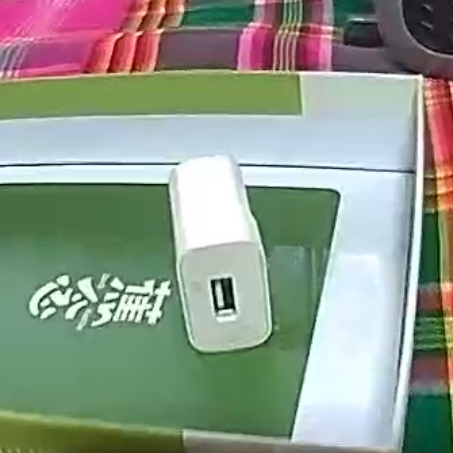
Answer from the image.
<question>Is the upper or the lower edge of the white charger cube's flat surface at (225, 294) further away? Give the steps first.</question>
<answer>Normal (right, down, forward): (0.04, 0.55, -0.84)
Result: the lower edge</answer>
